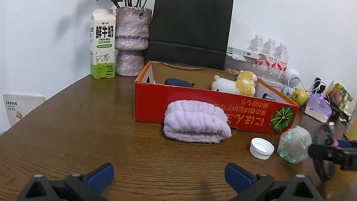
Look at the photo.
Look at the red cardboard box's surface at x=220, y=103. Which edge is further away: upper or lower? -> Lower.
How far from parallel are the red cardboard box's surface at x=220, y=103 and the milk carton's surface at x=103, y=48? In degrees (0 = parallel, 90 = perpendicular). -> 35°.
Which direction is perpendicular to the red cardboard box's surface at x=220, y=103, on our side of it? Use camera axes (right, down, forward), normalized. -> [0.04, 0.42, -0.91]
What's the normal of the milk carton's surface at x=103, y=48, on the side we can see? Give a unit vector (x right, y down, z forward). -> [0.60, 0.34, -0.72]
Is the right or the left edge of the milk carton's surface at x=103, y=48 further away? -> Right.
